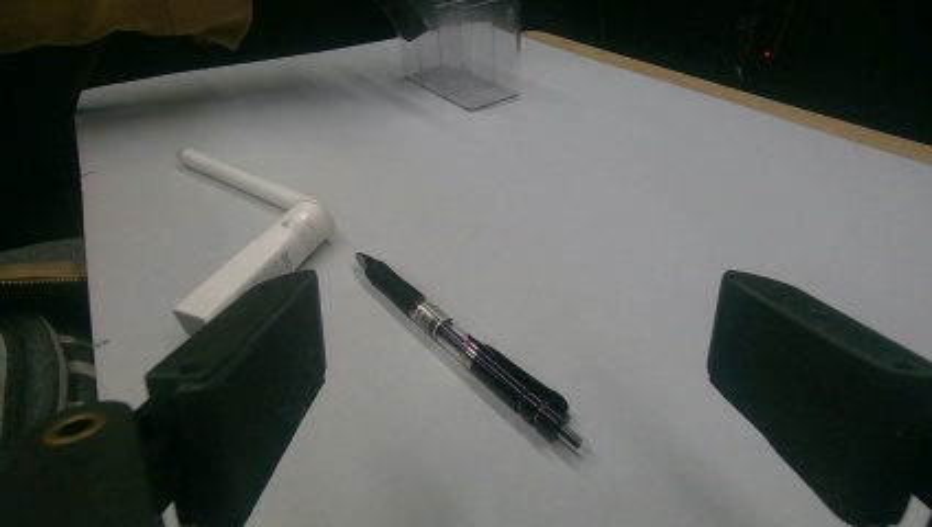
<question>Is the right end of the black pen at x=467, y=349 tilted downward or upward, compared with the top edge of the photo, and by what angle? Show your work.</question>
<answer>Ends: right x=587, y=446; left x=355, y=257
Result: down by 39°</answer>
